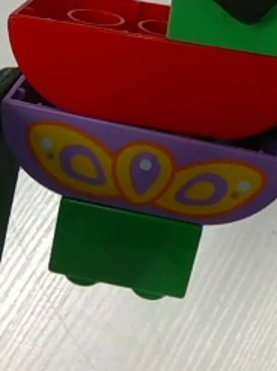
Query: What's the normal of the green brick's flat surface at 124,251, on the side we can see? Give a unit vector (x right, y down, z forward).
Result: (-0.15, 0.44, -0.88)
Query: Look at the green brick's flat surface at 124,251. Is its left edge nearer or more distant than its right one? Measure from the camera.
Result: more distant
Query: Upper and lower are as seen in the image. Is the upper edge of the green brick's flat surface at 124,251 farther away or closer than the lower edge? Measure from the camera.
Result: closer
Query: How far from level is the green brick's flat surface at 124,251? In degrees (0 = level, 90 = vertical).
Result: 26°
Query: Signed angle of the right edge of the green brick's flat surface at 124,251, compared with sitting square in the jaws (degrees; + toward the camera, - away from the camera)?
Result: 6
